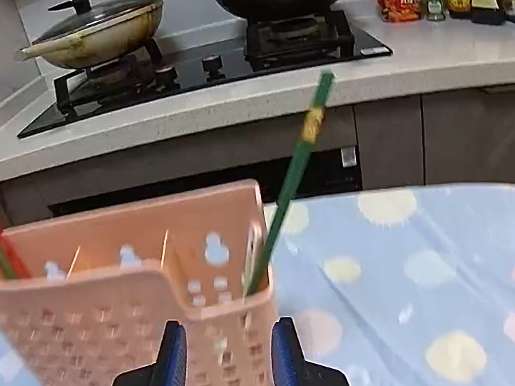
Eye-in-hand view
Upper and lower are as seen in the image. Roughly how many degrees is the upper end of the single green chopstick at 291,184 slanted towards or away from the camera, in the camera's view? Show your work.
Ends: upper 330,71; lower 249,297
Axis, lower to upper (right, down, forward): (0.32, -0.93, -0.20)
Result: 10° towards the camera
